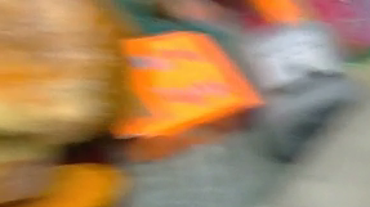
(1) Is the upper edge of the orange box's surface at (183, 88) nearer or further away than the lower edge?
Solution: further away
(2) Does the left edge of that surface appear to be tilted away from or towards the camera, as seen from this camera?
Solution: towards
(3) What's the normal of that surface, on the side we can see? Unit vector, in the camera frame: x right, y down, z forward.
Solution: [0.30, -0.68, -0.66]
